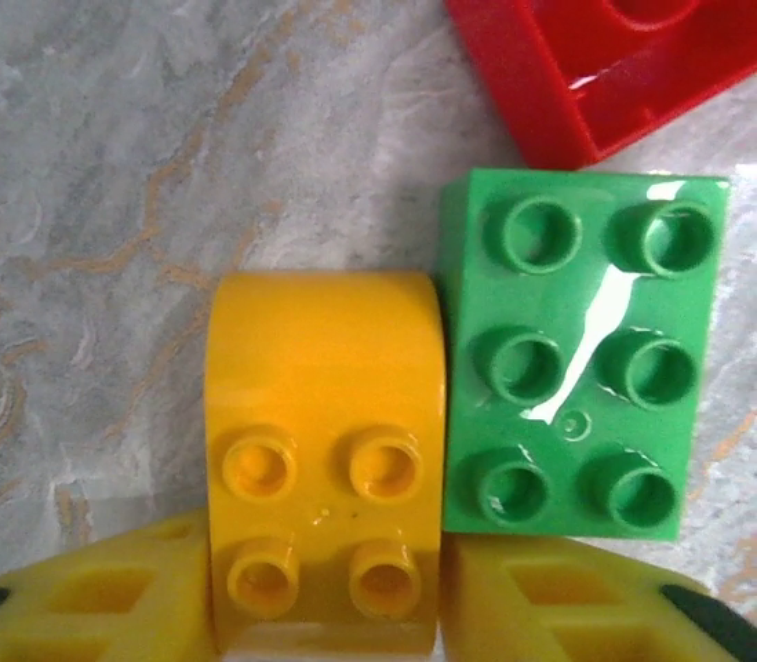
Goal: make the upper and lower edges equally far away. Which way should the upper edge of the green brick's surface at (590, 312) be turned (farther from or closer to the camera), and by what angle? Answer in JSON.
{"turn": "farther", "degrees": 7}
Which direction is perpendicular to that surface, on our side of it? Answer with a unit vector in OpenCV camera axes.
[0.04, 0.14, -0.99]
